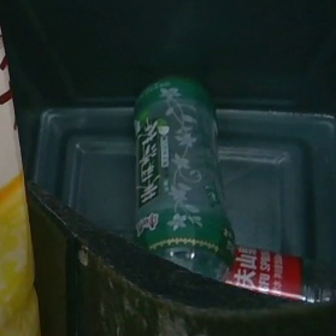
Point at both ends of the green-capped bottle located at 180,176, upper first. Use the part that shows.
169,78 and 191,279
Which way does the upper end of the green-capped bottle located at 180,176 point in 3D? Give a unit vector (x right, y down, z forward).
x=-0.05, y=-0.76, z=0.64
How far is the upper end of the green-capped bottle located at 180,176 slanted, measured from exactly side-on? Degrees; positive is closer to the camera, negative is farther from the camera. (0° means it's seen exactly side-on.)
-40
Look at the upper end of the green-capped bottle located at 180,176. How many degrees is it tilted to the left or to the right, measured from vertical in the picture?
6 degrees to the left
